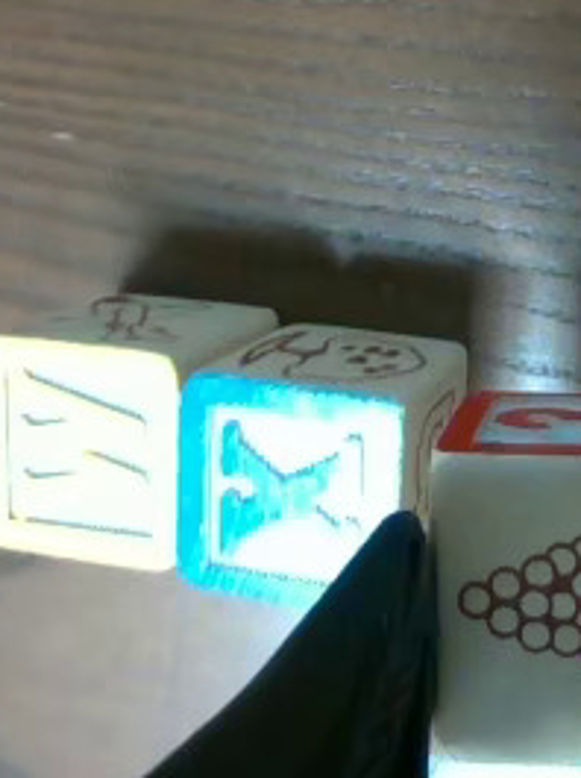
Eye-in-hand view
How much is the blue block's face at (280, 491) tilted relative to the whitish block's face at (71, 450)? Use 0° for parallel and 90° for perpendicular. 1 degree.
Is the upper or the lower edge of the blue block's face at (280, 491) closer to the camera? The upper edge.
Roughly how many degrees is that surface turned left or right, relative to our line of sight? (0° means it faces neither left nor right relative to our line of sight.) Left by 26 degrees.
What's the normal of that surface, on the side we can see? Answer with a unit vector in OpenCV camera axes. [-0.41, 0.25, -0.88]
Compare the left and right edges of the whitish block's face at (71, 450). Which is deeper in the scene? The left edge.
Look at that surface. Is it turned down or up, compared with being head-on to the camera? Down.
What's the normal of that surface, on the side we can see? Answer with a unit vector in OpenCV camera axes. [-0.42, 0.26, -0.87]
